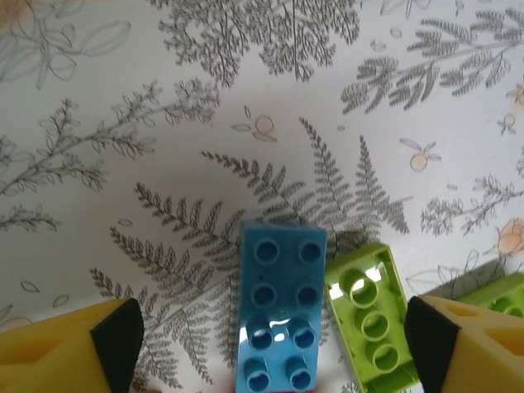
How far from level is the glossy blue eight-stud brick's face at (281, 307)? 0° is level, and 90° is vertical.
4 deg
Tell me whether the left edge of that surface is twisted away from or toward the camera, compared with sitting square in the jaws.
Toward
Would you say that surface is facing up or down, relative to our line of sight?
Down
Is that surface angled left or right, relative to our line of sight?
Right
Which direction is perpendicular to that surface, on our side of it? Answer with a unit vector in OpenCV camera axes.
(0.17, 0.14, -0.98)
